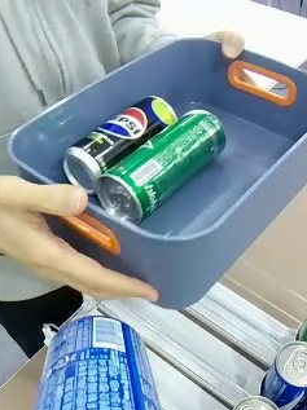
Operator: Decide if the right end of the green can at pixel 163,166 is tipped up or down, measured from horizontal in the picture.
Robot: up
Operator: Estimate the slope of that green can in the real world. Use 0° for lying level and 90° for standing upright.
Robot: 0 degrees
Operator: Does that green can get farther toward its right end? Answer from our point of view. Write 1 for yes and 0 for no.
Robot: 1
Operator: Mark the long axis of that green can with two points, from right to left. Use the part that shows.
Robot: 219,121 and 107,212
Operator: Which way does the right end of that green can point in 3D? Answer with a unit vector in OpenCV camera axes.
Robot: (0.65, -0.57, 0.51)
